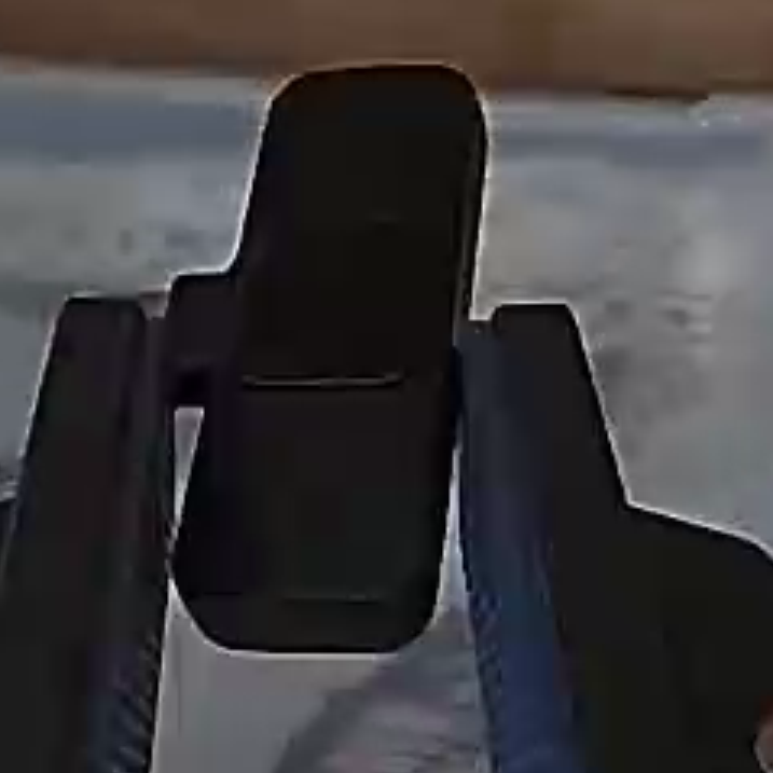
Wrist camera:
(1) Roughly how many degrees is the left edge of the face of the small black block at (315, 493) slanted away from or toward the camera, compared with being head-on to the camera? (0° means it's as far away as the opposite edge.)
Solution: Away from the camera by 3°
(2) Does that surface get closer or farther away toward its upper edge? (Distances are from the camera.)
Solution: Farther away
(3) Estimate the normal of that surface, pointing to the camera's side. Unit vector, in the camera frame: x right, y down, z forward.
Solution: x=-0.01, y=-0.41, z=-0.91
